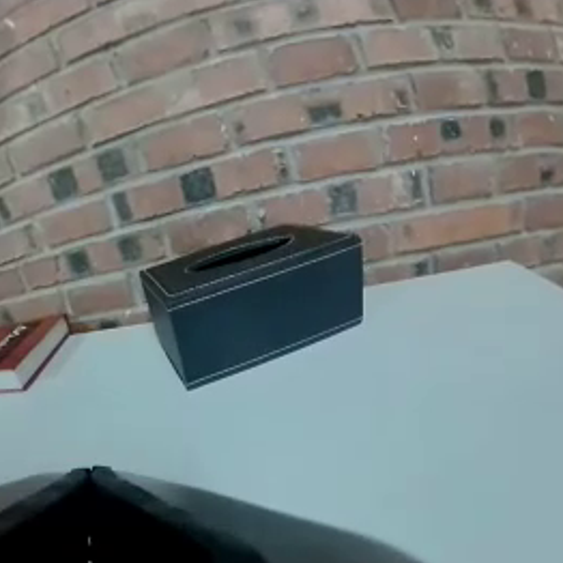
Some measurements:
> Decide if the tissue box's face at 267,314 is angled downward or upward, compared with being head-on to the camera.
Downward
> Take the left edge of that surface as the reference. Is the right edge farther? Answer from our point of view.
Yes
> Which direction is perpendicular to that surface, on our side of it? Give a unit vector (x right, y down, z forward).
[0.54, 0.26, -0.80]
